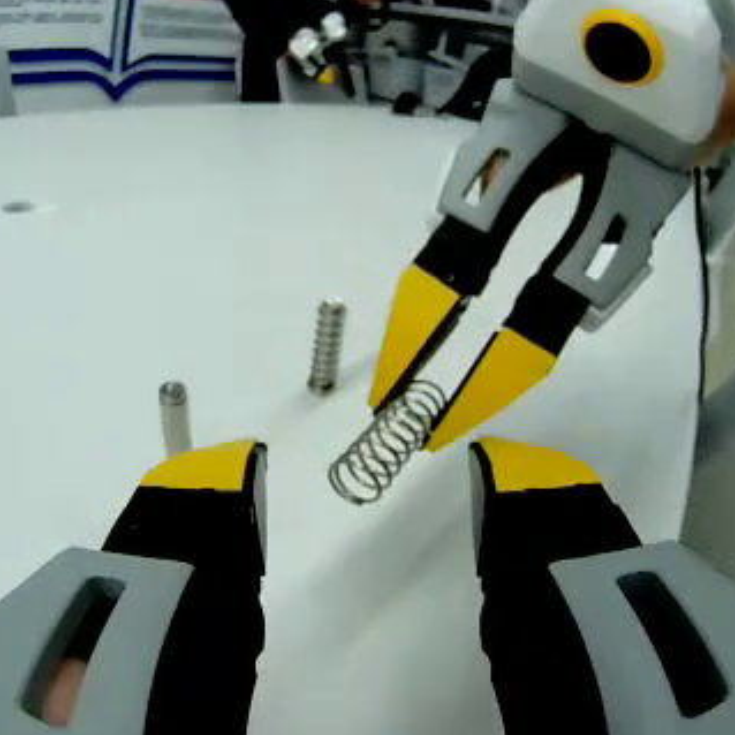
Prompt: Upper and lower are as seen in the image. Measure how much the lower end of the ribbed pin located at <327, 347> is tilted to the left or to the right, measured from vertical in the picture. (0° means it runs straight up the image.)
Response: 8 deg left

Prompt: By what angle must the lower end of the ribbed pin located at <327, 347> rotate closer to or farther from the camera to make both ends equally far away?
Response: turn it 35 deg closer to the camera

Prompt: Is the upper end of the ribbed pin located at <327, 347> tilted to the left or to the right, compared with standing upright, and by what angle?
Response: 0 deg

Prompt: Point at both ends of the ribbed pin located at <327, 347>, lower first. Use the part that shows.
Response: <320, 394> and <334, 299>

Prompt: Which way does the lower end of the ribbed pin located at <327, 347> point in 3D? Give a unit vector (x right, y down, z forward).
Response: [-0.16, 0.79, 0.59]

